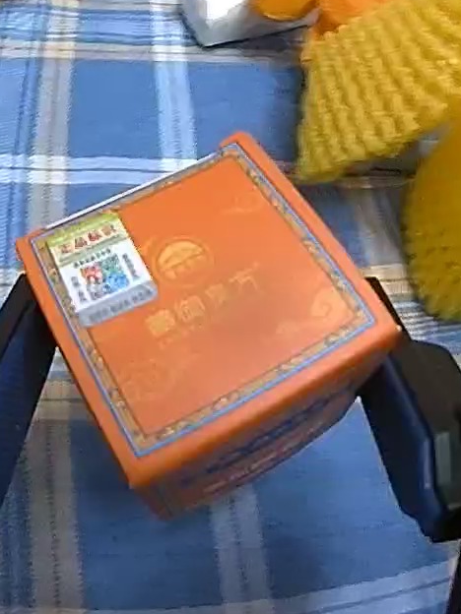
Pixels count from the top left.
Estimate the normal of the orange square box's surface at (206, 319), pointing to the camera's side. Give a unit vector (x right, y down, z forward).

x=0.07, y=-0.37, z=-0.93

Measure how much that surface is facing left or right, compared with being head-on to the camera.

Right by 2 degrees

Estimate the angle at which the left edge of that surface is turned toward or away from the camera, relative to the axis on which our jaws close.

Toward by 1 degree

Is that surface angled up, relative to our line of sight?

Yep

